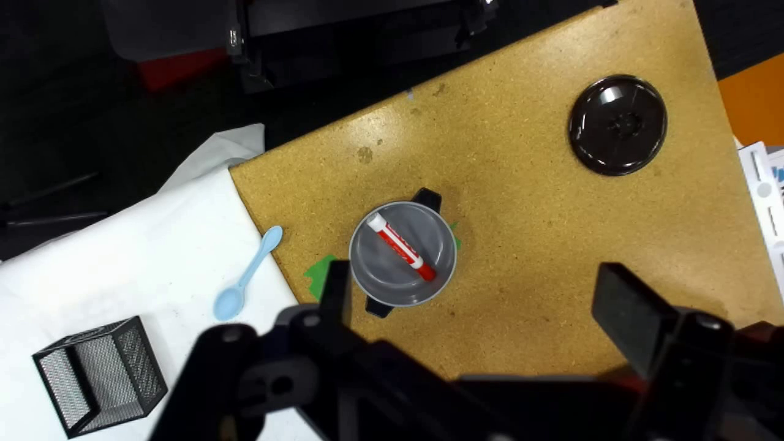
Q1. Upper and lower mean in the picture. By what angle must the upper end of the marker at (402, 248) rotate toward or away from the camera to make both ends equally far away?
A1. Turn it away from the camera by 29°.

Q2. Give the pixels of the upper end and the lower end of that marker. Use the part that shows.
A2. (372, 218) and (432, 279)

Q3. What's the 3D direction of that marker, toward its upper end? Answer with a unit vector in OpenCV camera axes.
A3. [-0.63, -0.65, -0.43]

